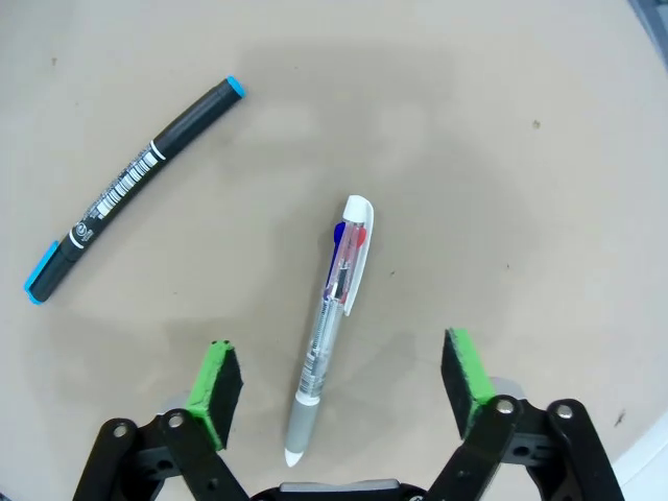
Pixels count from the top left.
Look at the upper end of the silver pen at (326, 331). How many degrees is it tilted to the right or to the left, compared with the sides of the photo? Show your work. Ends: upper (364, 197); lower (287, 466)
Result: 16 deg right
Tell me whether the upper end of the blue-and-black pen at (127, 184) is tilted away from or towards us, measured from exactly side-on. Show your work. Ends: upper (239, 83); lower (30, 300)
Axis, lower to upper (right, down, forward): x=0.80, y=-0.59, z=-0.12
Result: towards
